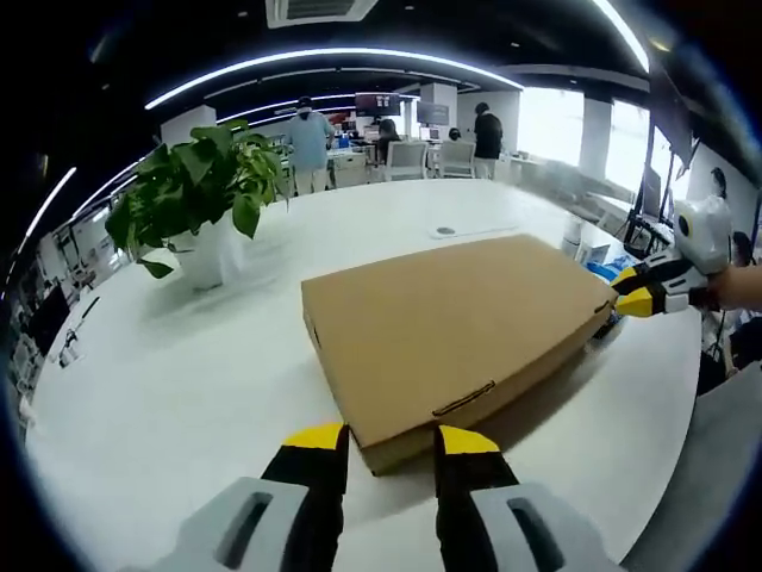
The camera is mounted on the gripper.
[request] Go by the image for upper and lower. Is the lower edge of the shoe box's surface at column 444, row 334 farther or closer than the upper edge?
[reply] Closer
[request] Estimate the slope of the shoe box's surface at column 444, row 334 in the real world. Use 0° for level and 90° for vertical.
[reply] 1 deg
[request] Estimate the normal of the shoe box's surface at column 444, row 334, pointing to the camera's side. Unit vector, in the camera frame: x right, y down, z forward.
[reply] (-0.05, -0.82, -0.58)
